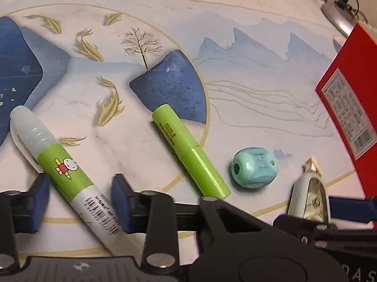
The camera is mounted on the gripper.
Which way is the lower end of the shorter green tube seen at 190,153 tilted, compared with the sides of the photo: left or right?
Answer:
right
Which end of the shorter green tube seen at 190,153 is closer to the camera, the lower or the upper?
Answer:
lower
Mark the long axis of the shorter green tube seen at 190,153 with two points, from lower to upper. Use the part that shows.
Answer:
220,200 and 158,107
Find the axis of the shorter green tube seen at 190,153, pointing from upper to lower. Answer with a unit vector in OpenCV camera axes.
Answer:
[0.56, 0.79, -0.27]
